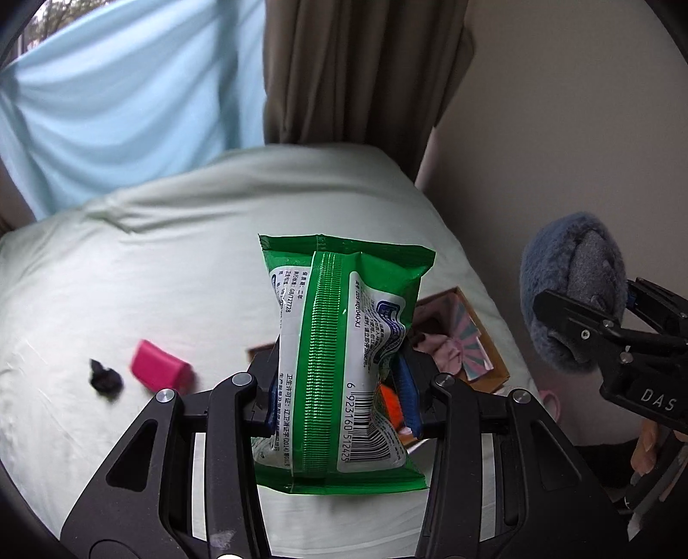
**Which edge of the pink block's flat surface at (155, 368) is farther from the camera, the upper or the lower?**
upper

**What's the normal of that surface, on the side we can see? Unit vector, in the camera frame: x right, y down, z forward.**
x=0.10, y=-0.44, z=-0.89

